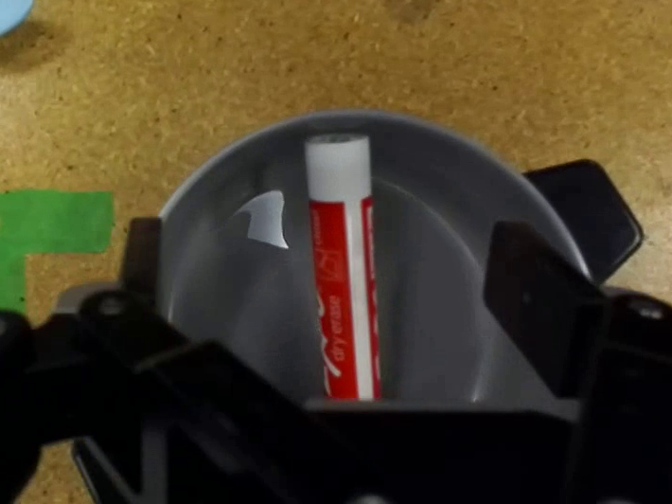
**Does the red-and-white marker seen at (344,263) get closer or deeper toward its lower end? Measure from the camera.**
Deeper

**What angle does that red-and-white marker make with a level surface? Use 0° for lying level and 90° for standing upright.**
11 degrees

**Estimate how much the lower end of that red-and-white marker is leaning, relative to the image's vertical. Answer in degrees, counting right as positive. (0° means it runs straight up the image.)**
4

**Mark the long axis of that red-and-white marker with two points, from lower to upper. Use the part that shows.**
(353,399) and (335,134)

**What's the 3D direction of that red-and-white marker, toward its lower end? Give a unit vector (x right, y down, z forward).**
x=0.06, y=0.98, z=0.18

